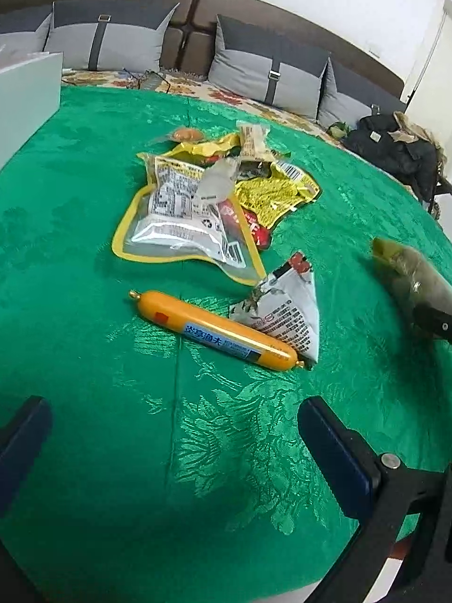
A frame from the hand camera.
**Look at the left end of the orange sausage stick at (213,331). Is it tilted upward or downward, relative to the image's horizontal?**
upward

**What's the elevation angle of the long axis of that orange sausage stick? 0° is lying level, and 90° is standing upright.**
0 degrees

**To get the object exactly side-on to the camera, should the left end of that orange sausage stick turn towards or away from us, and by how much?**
turn it 7 degrees away from us

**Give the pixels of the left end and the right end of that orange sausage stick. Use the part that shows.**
(128,295) and (298,366)

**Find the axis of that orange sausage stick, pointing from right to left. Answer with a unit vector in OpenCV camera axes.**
x=-0.91, y=-0.39, z=-0.11

